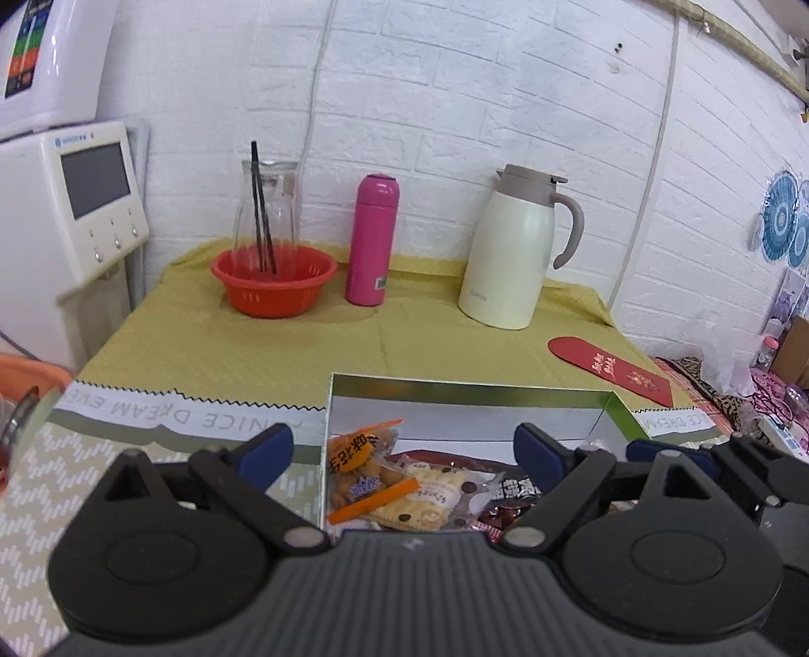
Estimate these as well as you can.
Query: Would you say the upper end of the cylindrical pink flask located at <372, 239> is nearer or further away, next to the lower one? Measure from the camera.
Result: Nearer.
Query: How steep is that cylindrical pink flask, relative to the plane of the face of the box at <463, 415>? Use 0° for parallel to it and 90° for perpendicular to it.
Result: 1 degree.
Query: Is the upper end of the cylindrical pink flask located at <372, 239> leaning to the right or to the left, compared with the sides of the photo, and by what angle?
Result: Right by 7 degrees.
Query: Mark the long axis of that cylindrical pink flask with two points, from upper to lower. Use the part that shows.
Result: <381, 173> and <364, 306>
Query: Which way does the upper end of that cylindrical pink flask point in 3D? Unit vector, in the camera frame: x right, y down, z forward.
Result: x=0.14, y=-0.90, z=-0.42
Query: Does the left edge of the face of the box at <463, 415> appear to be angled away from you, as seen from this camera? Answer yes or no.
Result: No.
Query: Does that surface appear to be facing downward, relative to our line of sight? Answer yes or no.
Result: Yes.
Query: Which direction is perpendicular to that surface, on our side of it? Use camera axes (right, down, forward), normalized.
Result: x=0.10, y=0.45, z=-0.88
